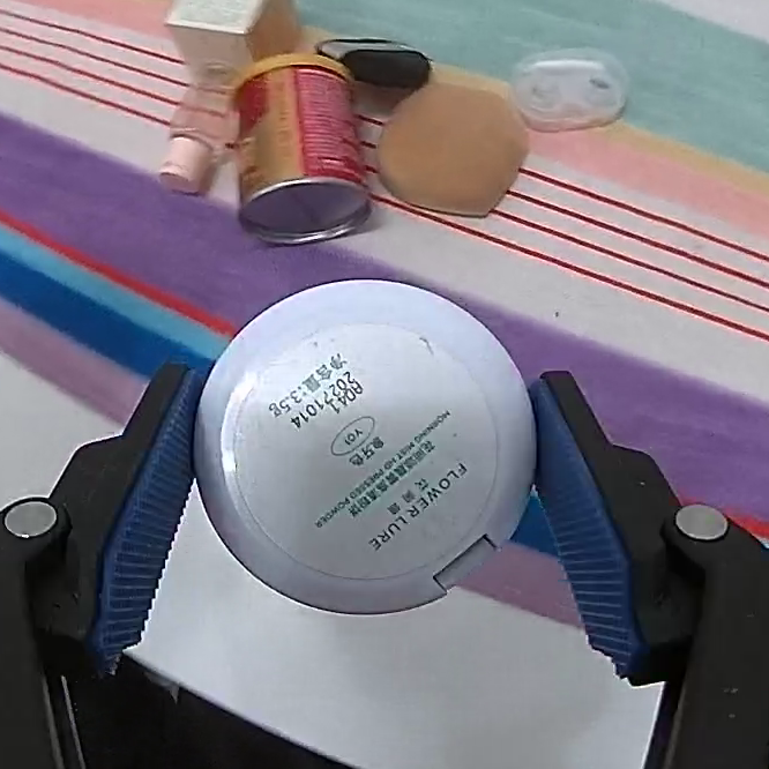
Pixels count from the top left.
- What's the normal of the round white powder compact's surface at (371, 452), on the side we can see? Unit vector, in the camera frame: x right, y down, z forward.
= x=-0.02, y=-0.09, z=-1.00
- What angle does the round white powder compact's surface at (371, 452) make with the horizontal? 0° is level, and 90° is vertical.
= 8 deg
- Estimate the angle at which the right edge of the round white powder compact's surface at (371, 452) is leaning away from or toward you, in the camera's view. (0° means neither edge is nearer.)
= Toward by 2 deg
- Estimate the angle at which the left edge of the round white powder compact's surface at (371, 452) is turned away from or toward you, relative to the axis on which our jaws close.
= Away by 3 deg
